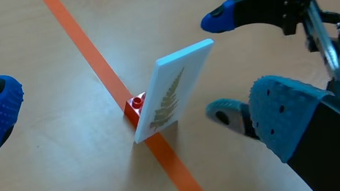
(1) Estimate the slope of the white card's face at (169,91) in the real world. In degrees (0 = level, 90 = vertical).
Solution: 84 deg
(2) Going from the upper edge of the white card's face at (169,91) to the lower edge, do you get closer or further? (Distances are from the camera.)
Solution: further
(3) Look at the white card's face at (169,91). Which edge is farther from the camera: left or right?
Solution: right
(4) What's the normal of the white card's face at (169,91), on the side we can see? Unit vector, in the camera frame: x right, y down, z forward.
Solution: [0.64, 0.68, -0.35]
